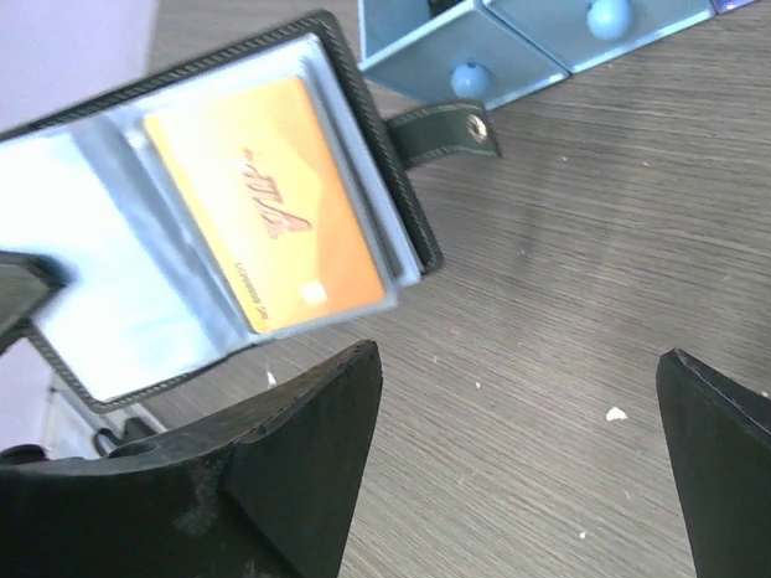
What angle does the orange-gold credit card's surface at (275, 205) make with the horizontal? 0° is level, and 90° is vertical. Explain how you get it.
Normal (right, down, forward): (-0.10, 0.39, -0.91)
Up: (-0.73, -0.06, -0.68)
Result: 48°.
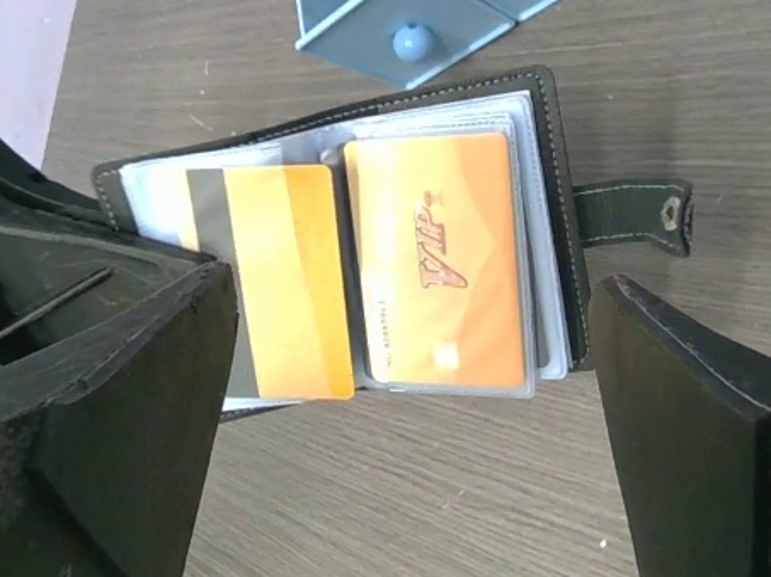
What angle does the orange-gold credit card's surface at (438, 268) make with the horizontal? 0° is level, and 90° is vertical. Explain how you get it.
Normal (right, down, forward): (-0.37, 0.29, -0.88)
Up: (-0.67, -0.08, -0.74)
Result: 29°.
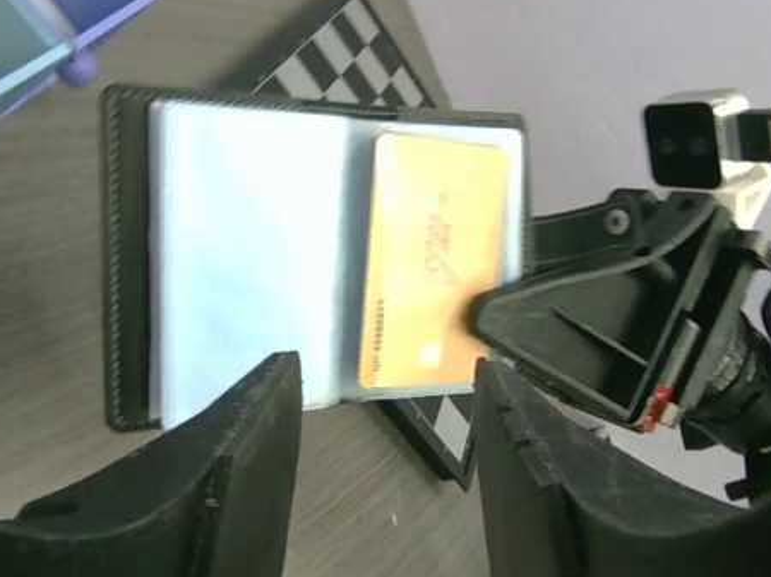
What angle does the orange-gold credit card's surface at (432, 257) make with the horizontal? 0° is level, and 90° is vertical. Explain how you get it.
Normal (right, down, forward): (0.51, 0.15, -0.84)
Up: (0.78, -0.32, -0.54)
Result: 36°.
